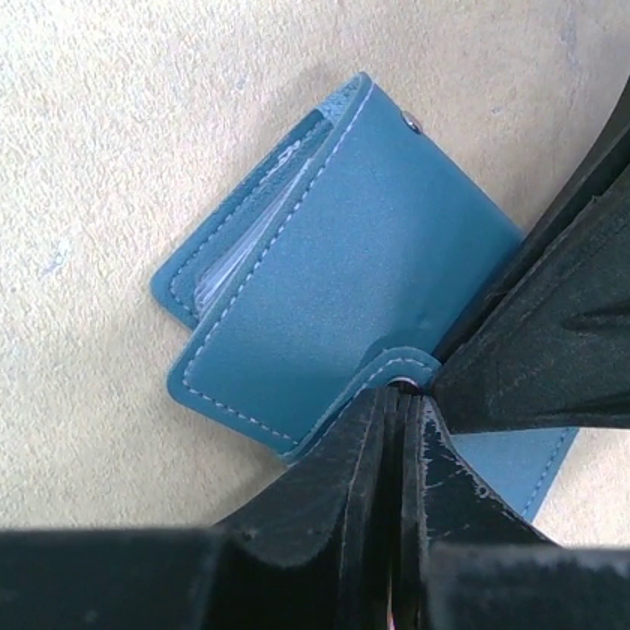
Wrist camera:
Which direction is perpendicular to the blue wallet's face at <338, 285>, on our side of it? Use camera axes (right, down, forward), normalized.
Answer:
[0.35, 0.13, -0.93]
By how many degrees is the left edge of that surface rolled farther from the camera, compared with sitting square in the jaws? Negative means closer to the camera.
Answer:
-30
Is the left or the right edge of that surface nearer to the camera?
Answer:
the left edge
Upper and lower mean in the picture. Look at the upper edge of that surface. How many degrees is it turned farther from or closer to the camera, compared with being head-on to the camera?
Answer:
6° closer to the camera
